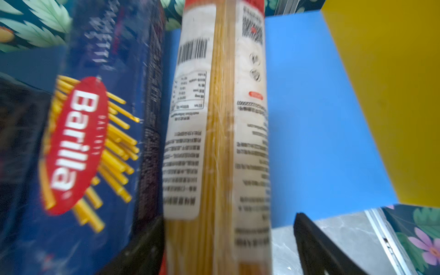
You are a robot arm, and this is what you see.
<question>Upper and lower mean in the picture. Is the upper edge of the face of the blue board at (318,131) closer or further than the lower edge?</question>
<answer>further</answer>
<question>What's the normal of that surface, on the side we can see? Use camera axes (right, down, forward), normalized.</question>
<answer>[-0.04, -0.25, -0.97]</answer>
